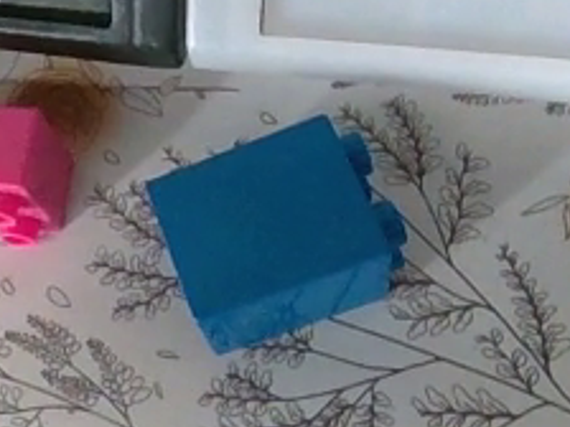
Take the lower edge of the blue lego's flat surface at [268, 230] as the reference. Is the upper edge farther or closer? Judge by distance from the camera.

farther

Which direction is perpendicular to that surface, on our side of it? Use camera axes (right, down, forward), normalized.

(-0.06, -0.32, -0.94)

